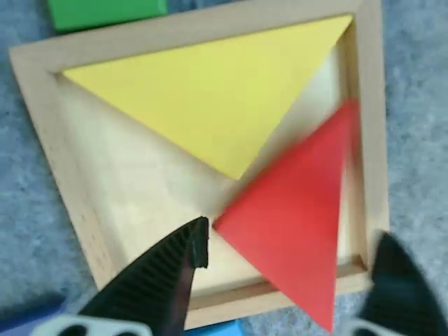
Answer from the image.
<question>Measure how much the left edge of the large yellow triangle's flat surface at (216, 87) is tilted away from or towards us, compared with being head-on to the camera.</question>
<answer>towards by 3 degrees</answer>
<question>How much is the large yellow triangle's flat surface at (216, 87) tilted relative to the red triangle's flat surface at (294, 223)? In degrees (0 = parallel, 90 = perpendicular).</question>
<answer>2 degrees</answer>
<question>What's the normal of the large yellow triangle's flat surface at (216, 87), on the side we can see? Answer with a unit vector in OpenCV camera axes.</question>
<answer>x=0.08, y=0.28, z=-0.96</answer>
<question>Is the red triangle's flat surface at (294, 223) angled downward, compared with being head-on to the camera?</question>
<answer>yes</answer>
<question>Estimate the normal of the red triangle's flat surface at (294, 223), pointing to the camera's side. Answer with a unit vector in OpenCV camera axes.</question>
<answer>x=0.05, y=0.28, z=-0.96</answer>
